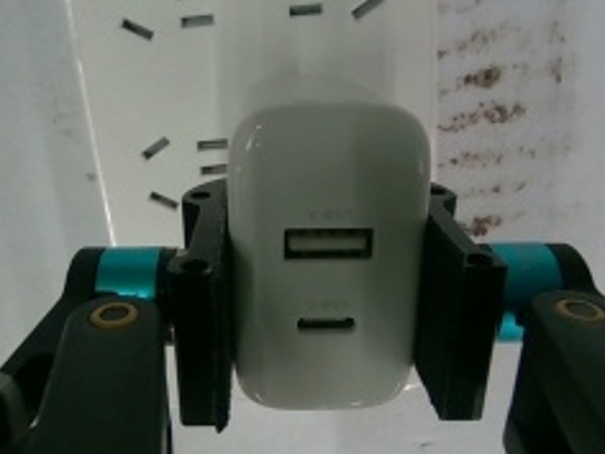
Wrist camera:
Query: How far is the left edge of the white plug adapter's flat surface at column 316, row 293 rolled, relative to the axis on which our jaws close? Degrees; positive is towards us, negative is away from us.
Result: 0
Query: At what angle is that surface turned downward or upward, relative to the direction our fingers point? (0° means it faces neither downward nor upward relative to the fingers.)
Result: Up by 2°.
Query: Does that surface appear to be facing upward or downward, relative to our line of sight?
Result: Down.
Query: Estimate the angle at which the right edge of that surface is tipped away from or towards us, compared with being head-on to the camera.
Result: Away by 7°.
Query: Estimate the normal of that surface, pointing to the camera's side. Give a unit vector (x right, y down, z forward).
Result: [0.09, 0.26, -0.96]
